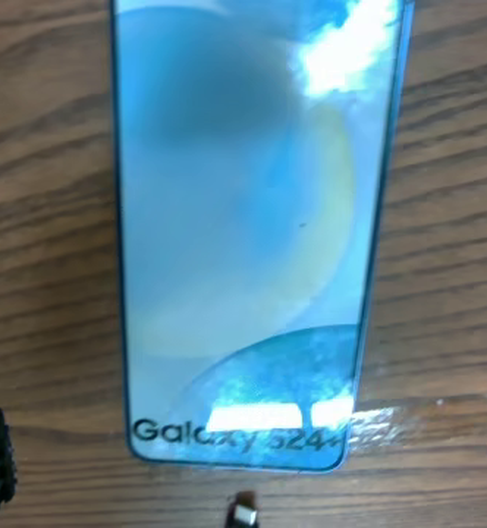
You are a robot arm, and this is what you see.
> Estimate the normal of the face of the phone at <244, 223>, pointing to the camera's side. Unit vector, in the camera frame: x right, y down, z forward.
x=-0.02, y=0.33, z=-0.95
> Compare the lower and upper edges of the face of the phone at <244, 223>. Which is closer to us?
Upper.
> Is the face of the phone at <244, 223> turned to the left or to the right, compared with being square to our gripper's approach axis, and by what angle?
Left by 2°.
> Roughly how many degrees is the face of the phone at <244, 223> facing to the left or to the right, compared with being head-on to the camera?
Left by 1°.
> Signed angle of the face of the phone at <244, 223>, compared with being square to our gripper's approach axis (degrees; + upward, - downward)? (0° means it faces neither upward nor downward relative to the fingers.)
7
